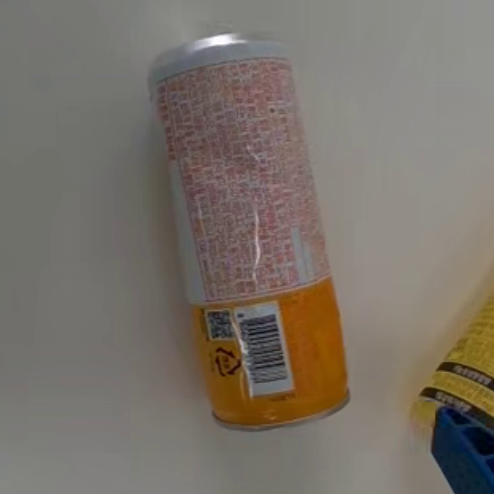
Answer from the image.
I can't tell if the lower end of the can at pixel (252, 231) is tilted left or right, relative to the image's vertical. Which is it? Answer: right
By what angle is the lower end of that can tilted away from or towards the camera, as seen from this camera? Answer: 2° away from the camera
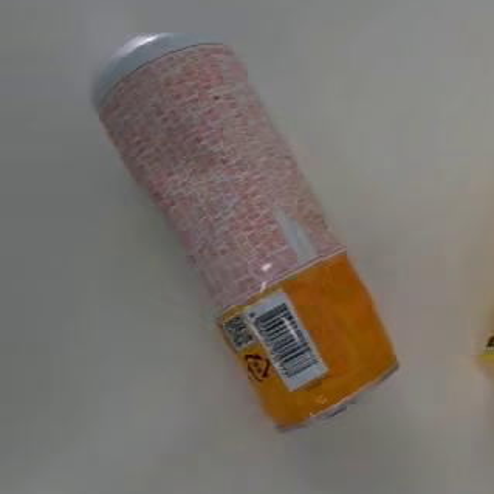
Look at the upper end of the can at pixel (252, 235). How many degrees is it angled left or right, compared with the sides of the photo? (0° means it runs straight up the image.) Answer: 29° left
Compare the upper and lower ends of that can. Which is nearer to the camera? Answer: the lower end
